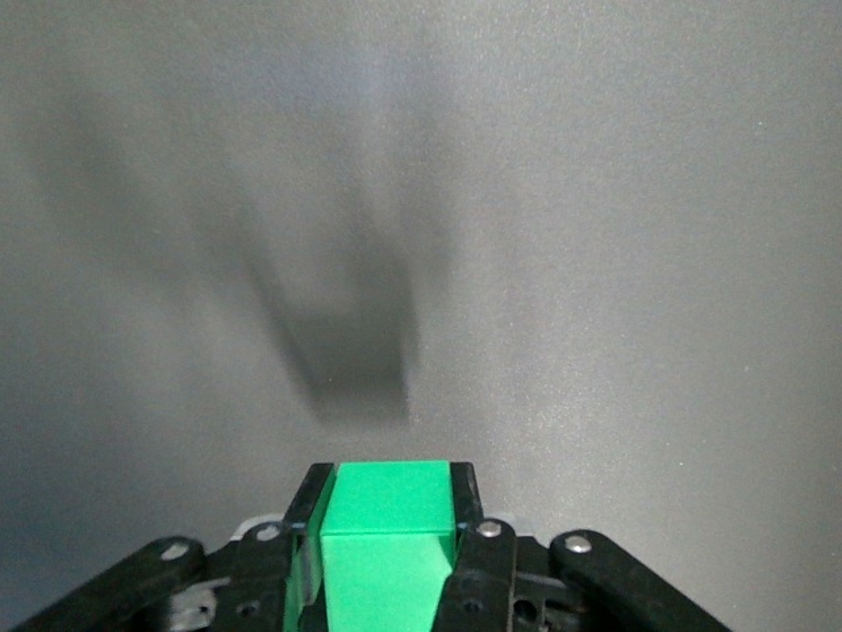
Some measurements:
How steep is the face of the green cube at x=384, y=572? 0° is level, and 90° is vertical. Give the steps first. Normal (right, down, forward): [0.00, 0.24, -0.97]
Up: [0.01, 0.34, -0.94]
Result: 6°.
